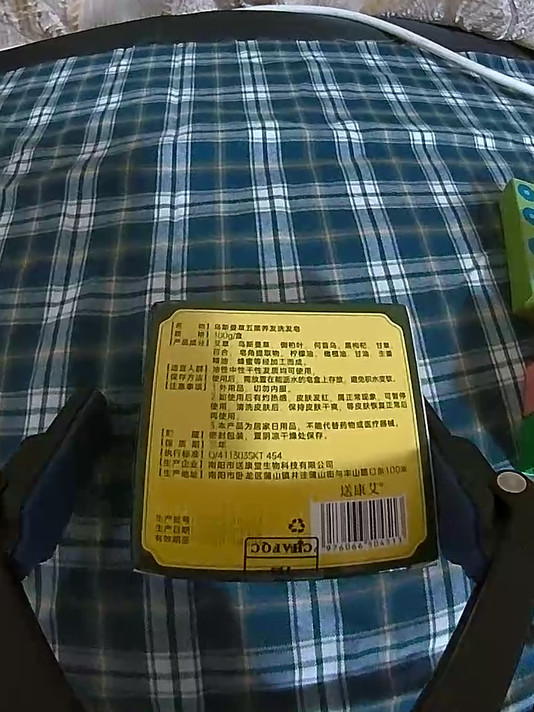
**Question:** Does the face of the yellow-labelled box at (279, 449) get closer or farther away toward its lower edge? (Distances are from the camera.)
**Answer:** Closer

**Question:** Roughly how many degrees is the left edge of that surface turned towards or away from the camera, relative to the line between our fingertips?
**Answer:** Towards by 1 degree

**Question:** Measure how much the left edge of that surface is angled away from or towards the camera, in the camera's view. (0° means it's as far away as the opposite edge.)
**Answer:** Towards by 6 degrees

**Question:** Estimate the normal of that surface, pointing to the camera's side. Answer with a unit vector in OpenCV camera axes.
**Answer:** x=0.07, y=-0.42, z=-0.90

